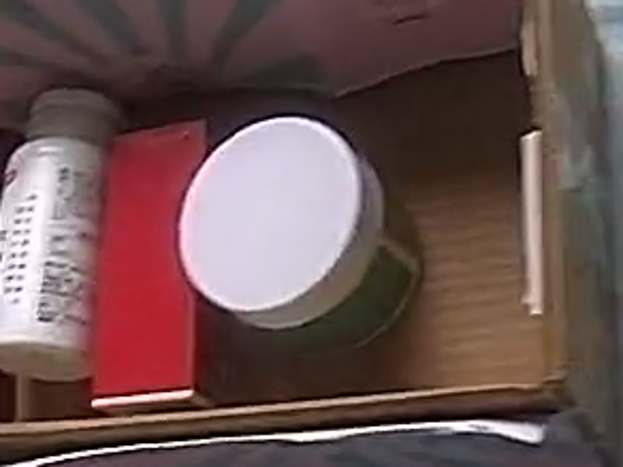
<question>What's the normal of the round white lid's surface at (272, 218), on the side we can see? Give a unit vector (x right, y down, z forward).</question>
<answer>(-0.42, -0.35, -0.84)</answer>
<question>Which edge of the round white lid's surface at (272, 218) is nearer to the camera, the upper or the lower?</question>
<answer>Lower</answer>
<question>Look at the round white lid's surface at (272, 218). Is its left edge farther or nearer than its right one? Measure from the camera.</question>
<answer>Farther</answer>
